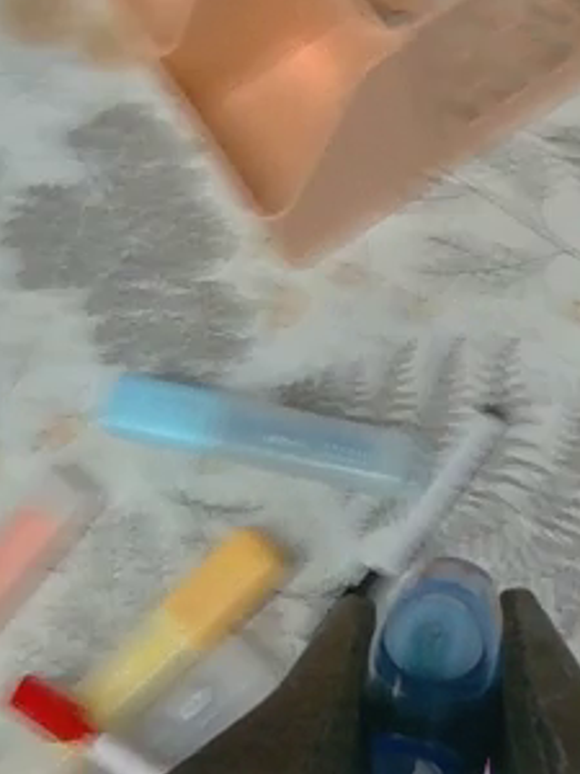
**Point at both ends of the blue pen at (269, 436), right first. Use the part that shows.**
(426, 474) and (105, 397)

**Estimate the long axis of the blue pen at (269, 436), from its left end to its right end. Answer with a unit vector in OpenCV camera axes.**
x=0.94, y=0.22, z=-0.25

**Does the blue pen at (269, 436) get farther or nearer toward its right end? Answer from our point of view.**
Nearer.

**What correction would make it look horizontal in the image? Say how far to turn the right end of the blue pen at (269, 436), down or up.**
Turn it up by 14°.

